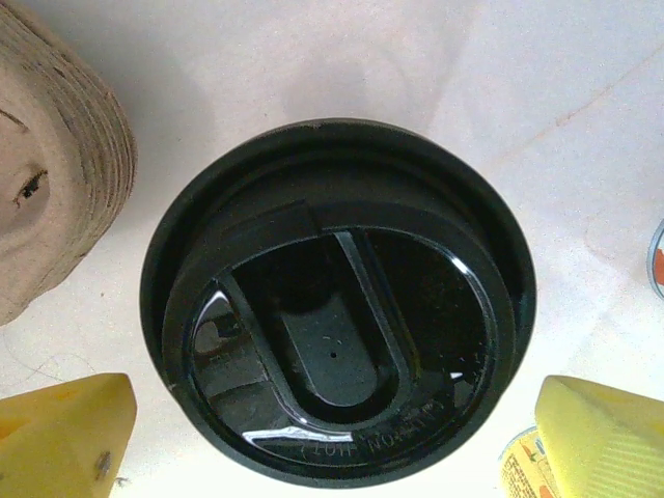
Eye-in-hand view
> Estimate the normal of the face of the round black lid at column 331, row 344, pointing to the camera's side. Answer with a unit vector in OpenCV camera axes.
x=0.01, y=0.41, z=-0.91
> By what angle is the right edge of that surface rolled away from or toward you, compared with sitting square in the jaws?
away by 1°
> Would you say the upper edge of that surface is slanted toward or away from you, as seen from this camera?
toward
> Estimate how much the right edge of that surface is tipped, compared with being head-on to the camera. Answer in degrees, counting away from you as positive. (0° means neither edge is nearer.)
1
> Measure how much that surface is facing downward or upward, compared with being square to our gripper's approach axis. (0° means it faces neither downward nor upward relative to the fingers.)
up by 2°
